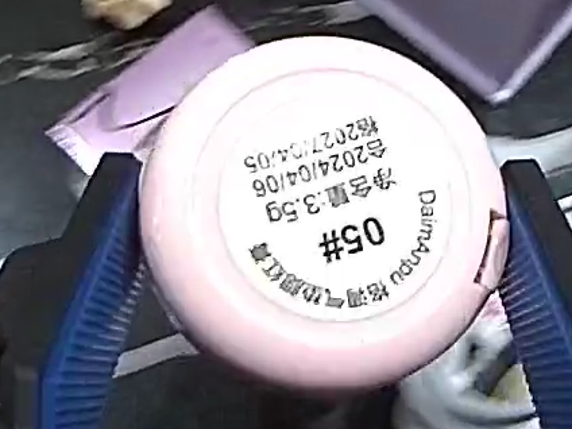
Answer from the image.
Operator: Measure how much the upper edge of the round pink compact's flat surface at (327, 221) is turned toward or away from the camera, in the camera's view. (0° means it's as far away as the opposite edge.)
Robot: Away by 13 degrees.
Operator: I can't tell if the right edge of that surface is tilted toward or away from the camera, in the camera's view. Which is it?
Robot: Away.
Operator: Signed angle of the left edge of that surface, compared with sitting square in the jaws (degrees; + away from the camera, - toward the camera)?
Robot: -8
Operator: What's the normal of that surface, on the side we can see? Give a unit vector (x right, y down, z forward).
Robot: x=0.13, y=-0.22, z=-0.97
